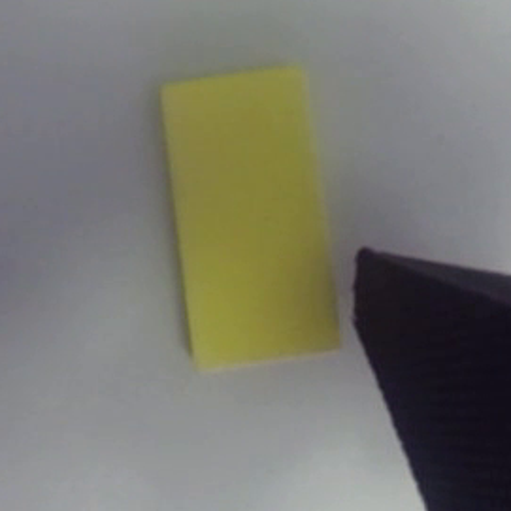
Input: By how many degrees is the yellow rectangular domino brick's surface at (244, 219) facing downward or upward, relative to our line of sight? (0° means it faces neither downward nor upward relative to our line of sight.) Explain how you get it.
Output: Normal (right, down, forward): x=-0.01, y=0.07, z=-1.00
Result: 1 deg down
